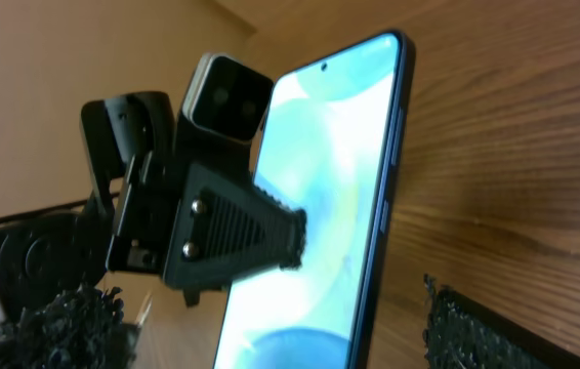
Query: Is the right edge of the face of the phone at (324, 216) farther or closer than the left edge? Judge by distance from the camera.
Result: Closer.
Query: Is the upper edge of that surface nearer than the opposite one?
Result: Nope.
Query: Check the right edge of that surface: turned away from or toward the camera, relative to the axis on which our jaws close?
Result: Toward the camera.
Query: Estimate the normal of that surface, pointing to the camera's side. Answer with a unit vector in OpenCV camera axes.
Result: [-0.77, -0.21, -0.60]
